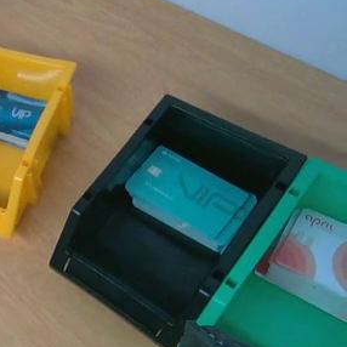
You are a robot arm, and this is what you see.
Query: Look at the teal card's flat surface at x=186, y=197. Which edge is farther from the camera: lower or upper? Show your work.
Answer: Normal (right, down, forward): (0.10, -0.44, -0.89)
Result: Upper
